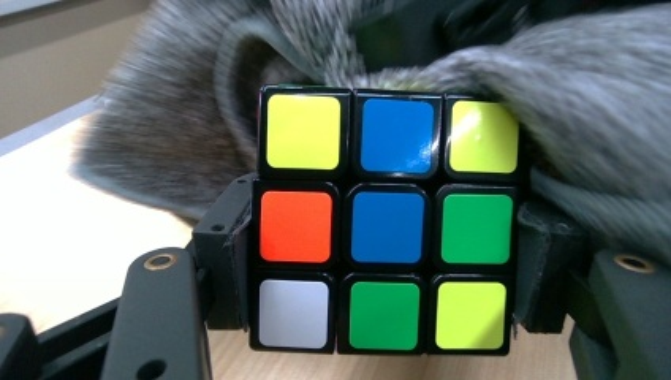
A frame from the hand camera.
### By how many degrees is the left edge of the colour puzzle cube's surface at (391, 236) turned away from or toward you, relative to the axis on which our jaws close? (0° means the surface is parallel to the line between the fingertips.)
Away by 2 deg

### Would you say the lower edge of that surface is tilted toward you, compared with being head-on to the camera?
No

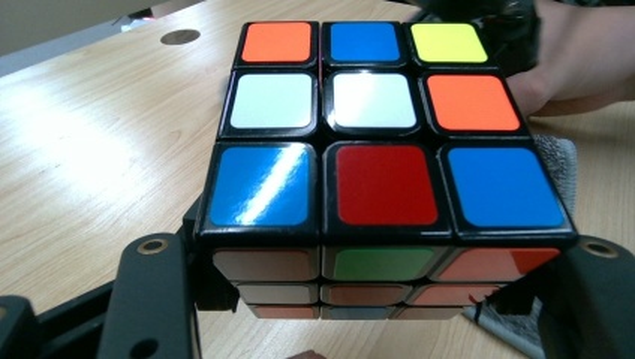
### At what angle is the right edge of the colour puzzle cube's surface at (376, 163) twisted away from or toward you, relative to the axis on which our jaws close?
0 deg

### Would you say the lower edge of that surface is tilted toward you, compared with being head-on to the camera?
Yes

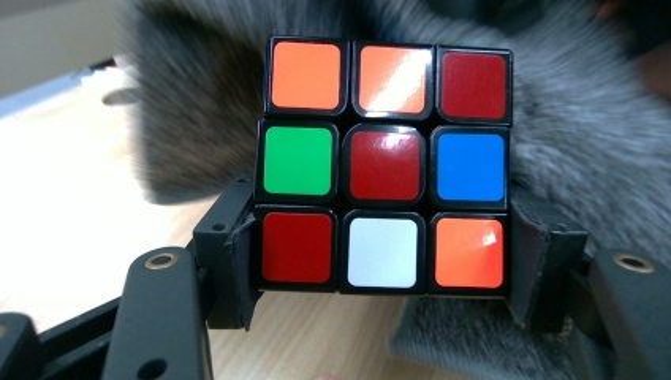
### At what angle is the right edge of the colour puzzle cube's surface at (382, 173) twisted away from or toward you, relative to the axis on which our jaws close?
0 deg

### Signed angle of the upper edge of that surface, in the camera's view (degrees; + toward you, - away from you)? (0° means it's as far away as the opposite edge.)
-4

